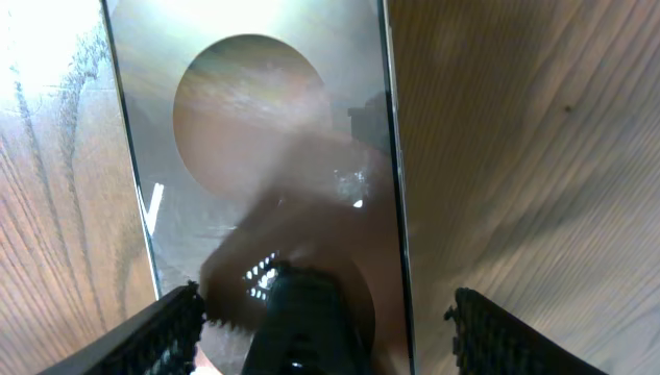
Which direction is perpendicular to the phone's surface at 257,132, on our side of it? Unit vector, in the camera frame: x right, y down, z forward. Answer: (0.10, 0.55, -0.83)
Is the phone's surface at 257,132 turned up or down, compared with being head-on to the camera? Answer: down
